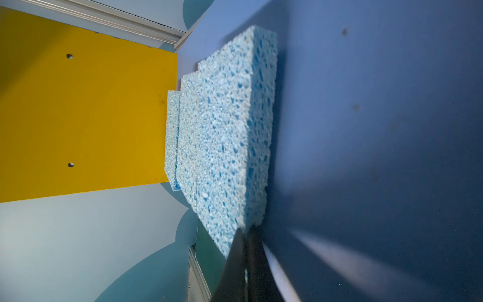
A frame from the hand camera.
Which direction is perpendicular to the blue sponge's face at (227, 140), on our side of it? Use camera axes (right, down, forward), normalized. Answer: (-0.81, 0.07, -0.58)
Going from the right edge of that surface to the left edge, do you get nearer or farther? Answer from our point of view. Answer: Farther
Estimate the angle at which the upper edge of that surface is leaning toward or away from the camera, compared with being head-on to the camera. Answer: 4° toward
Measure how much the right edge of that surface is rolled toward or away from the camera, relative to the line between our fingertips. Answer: 54° toward
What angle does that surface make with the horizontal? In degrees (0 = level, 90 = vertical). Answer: 2°
